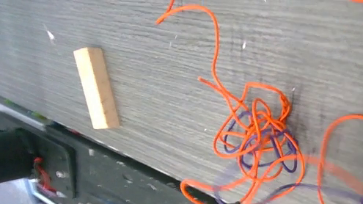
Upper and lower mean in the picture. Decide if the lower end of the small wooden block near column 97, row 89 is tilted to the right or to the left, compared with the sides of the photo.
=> Right
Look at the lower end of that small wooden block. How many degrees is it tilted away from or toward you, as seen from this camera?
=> 5 degrees toward
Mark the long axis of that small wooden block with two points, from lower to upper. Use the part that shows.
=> column 107, row 128 and column 86, row 47
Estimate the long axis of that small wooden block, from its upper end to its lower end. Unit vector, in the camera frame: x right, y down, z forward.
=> x=0.15, y=0.99, z=-0.03
